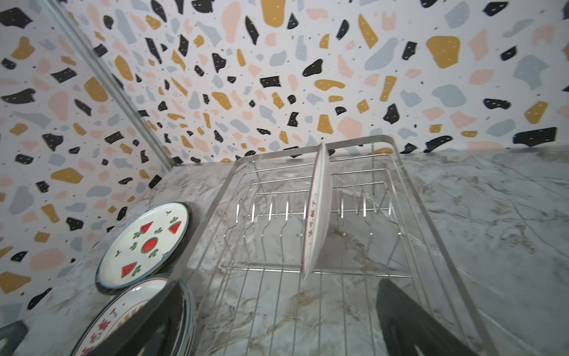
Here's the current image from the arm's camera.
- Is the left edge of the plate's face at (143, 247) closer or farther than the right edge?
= farther
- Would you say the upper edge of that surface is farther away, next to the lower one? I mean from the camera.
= yes
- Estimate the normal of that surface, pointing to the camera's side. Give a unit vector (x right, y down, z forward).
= (-0.27, -0.74, -0.61)
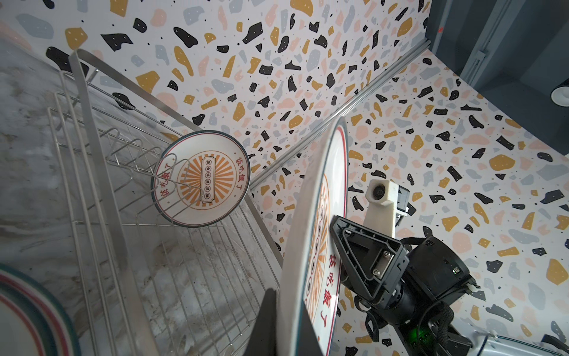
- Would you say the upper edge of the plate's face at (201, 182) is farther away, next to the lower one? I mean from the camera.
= yes
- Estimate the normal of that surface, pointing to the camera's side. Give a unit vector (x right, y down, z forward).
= (0.00, -0.41, -0.91)
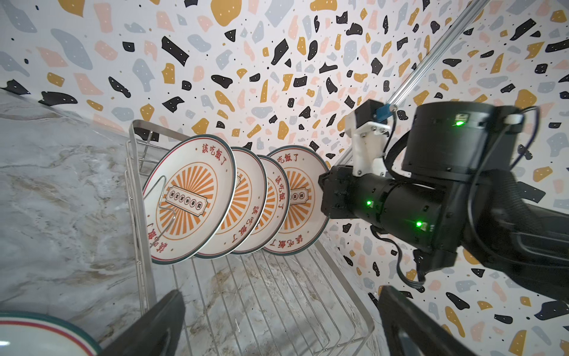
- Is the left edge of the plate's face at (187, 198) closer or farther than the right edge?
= farther
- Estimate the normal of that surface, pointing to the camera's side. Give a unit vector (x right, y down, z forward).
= (-0.36, -0.43, -0.83)
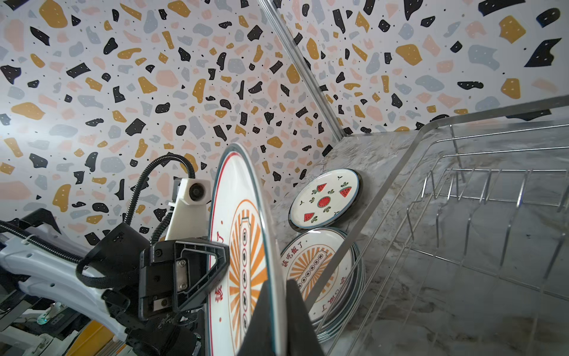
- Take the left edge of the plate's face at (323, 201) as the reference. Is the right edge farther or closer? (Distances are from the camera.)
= closer
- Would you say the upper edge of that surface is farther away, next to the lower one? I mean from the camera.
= yes
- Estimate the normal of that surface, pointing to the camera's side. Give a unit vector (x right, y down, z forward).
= (-0.57, -0.73, -0.36)
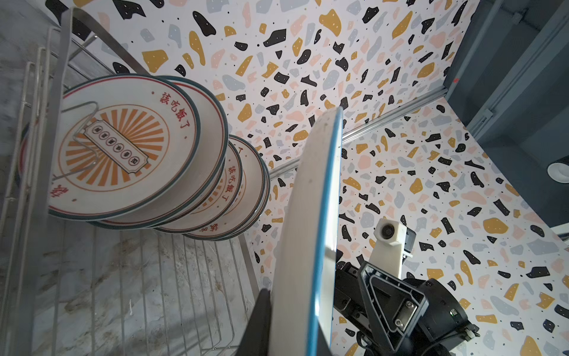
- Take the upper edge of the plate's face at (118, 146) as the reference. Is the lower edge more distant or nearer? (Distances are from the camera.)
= nearer
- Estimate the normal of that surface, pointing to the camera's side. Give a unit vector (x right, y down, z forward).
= (0.10, -0.44, -0.89)
